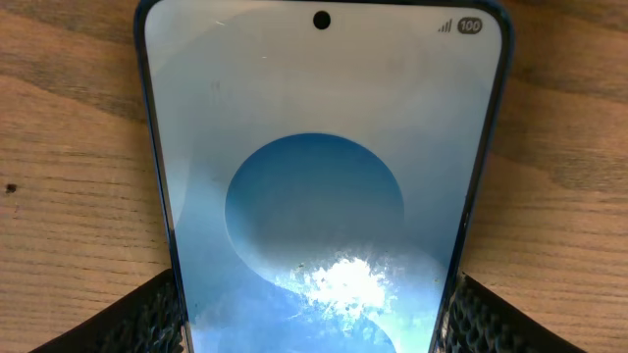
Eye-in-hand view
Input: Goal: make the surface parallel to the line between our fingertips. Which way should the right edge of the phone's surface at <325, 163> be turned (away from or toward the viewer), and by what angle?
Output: 0 deg.
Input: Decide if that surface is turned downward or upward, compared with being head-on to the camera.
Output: Downward.
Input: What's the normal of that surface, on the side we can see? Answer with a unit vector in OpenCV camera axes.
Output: [-0.02, 0.39, -0.92]
